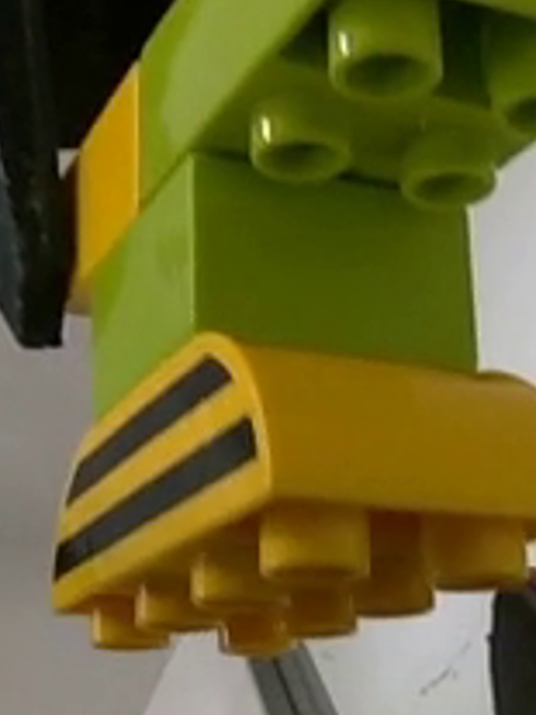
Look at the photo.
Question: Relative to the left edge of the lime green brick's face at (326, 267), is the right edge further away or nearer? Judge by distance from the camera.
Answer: further away

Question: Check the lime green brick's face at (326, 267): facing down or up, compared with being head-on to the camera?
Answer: up

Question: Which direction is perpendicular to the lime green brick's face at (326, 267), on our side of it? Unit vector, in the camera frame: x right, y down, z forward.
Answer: (0.35, -0.30, -0.89)

